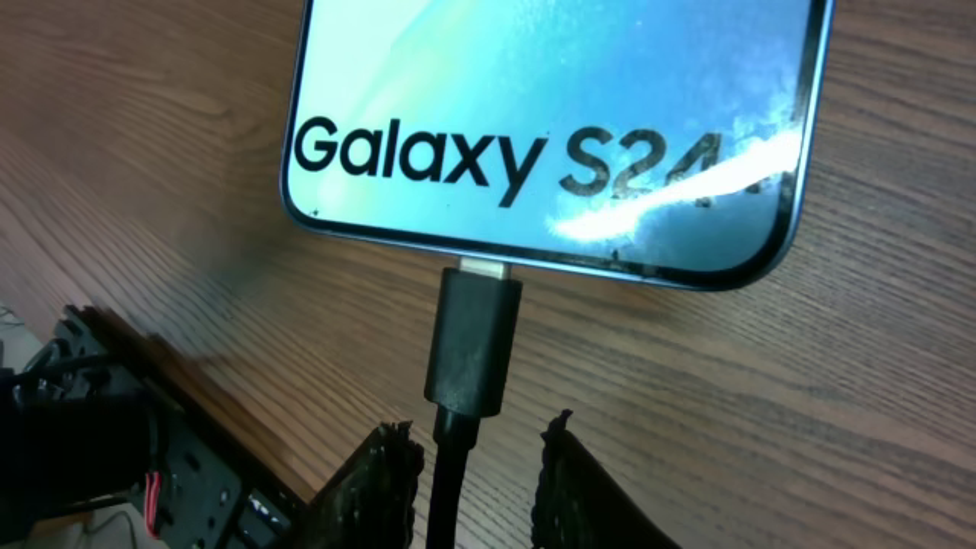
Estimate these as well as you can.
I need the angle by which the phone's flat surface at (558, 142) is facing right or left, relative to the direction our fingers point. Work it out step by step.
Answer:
Normal (right, down, forward): (-0.27, 0.00, -0.96)
Fingers: (0.00, -0.42, 0.91)
Result: 17° left
